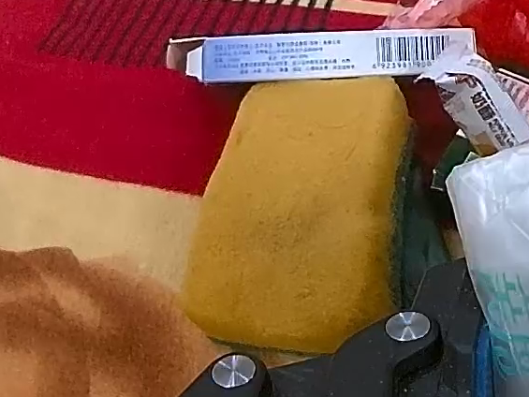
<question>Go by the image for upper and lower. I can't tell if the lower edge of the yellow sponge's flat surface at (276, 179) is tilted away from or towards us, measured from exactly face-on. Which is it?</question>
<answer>Towards</answer>
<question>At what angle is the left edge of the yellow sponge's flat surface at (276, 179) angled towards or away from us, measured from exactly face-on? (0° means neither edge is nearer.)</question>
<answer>19° away</answer>
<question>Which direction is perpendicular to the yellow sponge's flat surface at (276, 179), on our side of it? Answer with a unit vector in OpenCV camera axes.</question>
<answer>[-0.29, -0.55, -0.78]</answer>
